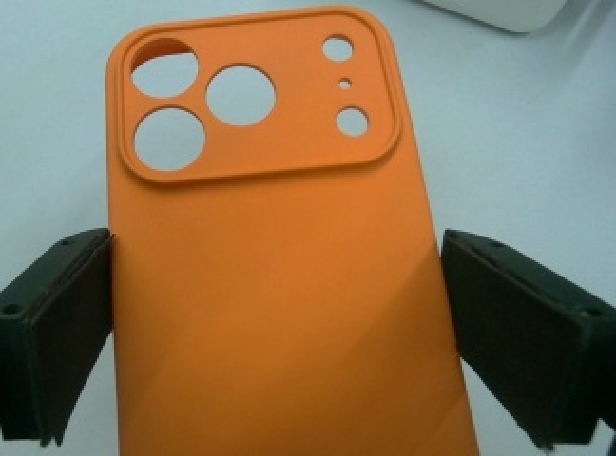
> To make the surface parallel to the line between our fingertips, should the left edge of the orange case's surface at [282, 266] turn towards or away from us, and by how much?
Turn it towards us by 1°
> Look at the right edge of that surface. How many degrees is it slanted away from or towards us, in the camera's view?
Away from us by 6°
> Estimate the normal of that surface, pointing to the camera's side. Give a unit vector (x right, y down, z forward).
[0.16, -0.17, -0.97]
